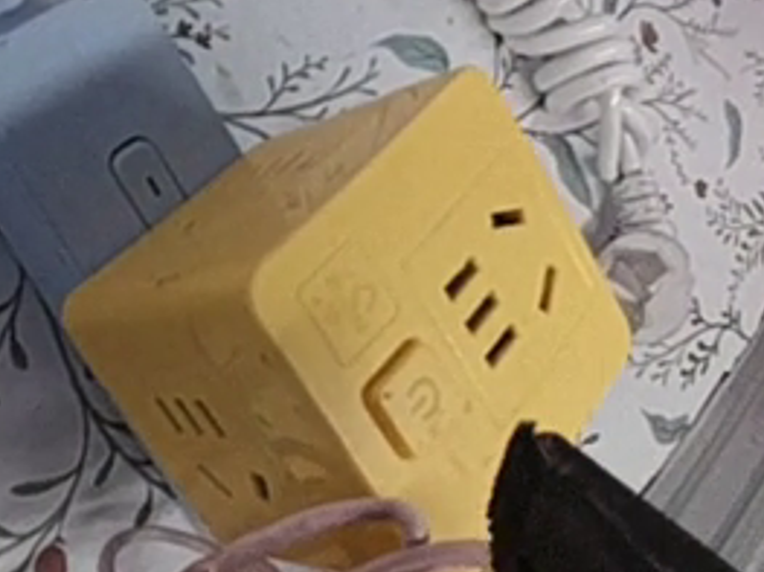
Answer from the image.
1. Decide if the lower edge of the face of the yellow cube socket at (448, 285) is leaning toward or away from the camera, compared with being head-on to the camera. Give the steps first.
Normal (right, down, forward): [0.65, -0.10, -0.75]
Result: Toward the camera.
